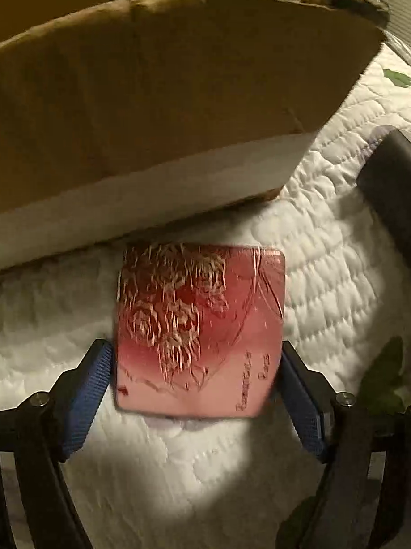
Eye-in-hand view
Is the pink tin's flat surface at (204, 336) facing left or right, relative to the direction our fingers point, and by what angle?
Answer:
0 degrees
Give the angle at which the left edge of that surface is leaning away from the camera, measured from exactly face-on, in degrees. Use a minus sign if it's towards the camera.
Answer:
-3
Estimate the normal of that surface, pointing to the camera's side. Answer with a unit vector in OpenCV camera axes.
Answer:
(0.06, -0.17, -0.98)
